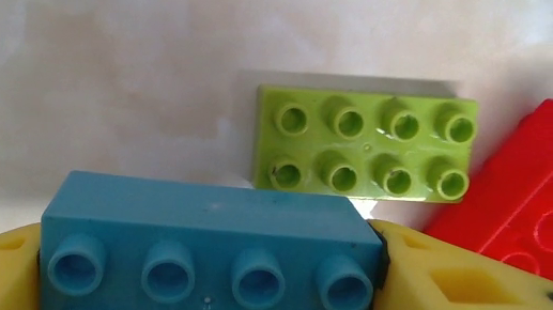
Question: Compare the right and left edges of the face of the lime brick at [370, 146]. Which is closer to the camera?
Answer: left

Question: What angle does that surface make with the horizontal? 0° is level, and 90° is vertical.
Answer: 4 deg

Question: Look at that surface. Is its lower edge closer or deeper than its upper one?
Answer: deeper

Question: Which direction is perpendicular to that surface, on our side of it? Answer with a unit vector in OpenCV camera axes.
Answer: (0.20, 0.21, -0.96)

